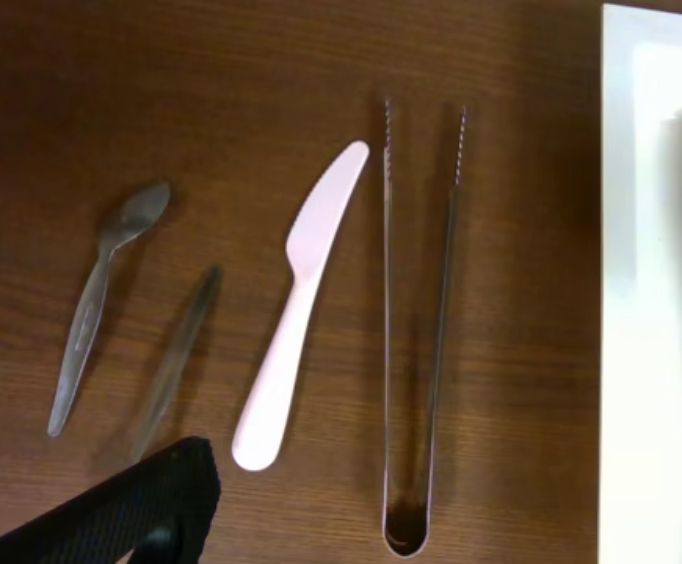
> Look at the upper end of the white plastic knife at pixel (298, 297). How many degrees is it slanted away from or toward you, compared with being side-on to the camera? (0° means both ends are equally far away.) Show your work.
Ends: upper (342, 135); lower (253, 470)
Axis, lower to upper (right, down, forward): x=0.23, y=-0.96, z=0.17
Result: away from me by 8°
